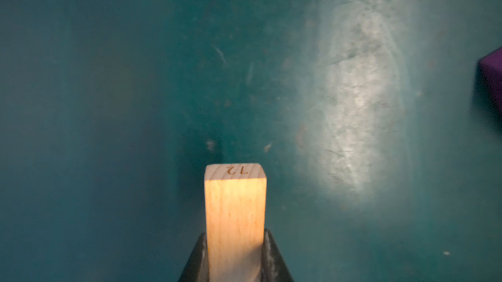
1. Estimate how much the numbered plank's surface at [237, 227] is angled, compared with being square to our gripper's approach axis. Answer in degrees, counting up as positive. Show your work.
Normal (right, down, forward): (0.10, 0.24, -0.96)
Fingers: (-0.10, -0.49, 0.87)
Result: 15
